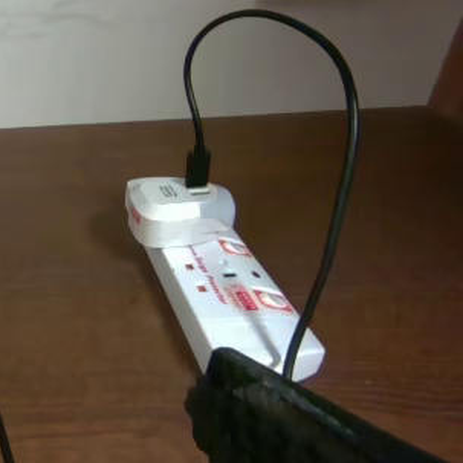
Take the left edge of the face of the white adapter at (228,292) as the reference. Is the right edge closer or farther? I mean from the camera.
Farther

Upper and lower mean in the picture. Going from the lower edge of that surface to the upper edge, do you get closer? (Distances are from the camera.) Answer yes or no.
No

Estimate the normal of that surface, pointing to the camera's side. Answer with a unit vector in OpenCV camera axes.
x=0.18, y=-0.80, z=-0.57

